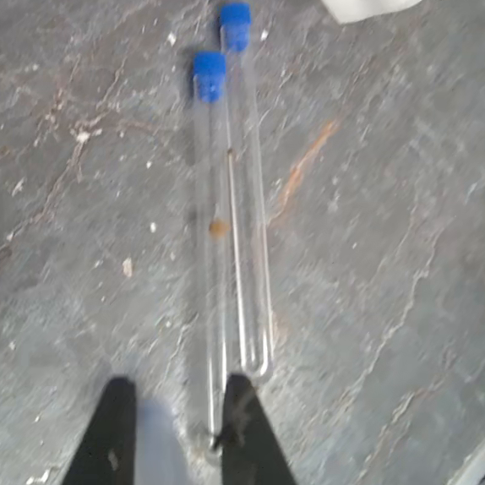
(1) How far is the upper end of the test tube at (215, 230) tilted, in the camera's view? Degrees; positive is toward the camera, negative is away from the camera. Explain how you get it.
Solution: Ends: upper (209, 51); lower (221, 436)
Axis, lower to upper (right, down, forward): [-0.03, -1.00, 0.06]
Result: -5
